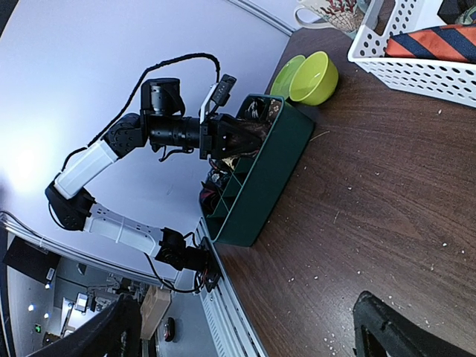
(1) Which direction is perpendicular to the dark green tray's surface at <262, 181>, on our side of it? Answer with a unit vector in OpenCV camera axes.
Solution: (0.32, 0.39, -0.86)
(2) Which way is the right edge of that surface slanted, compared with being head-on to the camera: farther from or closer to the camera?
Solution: farther
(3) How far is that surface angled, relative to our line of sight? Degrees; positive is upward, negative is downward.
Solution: -26
